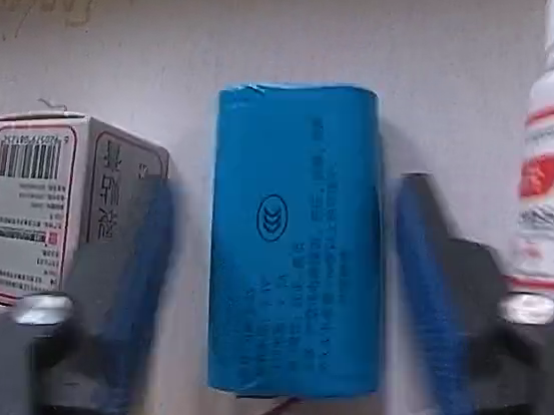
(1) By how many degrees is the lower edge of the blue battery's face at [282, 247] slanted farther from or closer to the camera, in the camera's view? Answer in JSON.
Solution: {"direction": "closer", "degrees": 4}
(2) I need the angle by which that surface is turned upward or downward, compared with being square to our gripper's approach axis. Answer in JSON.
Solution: {"direction": "up", "degrees": 38}
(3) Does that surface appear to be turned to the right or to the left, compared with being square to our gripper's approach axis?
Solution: Left
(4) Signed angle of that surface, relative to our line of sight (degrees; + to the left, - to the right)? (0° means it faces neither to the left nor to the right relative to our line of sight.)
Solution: 21
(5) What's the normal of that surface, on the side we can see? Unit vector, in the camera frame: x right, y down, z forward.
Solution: [-0.36, -0.13, -0.92]
